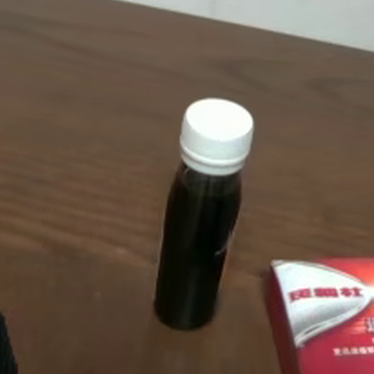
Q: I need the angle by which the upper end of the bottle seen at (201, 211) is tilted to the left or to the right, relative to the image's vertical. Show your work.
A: Ends: upper (222, 99); lower (180, 329)
Result: 10° to the right
